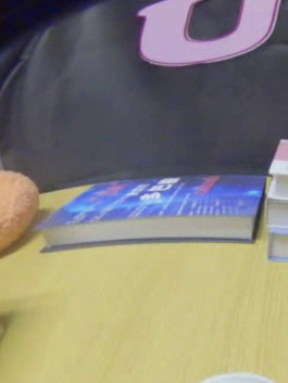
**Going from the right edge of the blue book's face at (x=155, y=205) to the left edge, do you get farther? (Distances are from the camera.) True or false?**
true

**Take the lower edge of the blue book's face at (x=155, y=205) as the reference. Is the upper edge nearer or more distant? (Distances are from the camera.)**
more distant

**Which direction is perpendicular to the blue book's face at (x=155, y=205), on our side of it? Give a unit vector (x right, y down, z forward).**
[-0.14, -0.94, -0.32]

